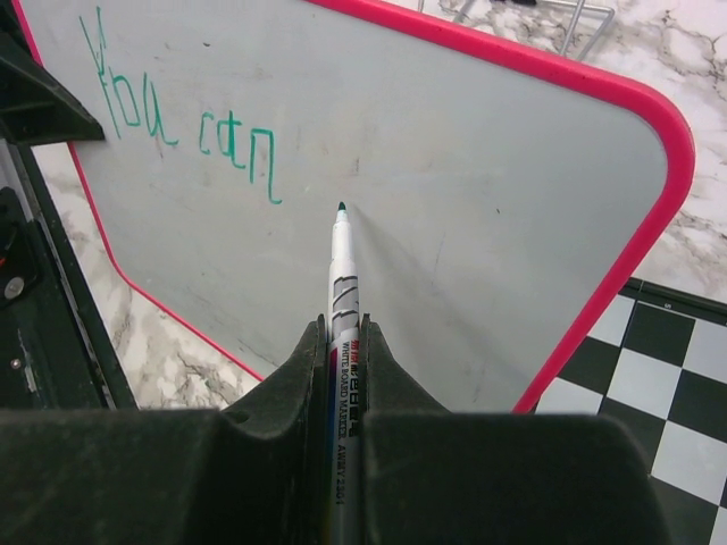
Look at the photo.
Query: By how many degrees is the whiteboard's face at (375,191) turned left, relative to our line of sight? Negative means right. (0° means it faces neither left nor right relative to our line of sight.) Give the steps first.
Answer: Normal (right, down, forward): x=-0.55, y=0.51, z=-0.66
Result: 35
